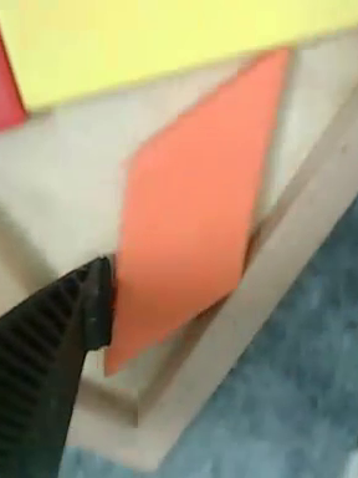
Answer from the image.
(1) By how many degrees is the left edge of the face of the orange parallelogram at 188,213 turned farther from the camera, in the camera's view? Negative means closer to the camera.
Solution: -5
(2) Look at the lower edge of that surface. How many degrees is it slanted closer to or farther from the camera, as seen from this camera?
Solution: 21° farther.
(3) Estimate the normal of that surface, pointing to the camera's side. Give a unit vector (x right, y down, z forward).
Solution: (0.07, 0.39, -0.92)
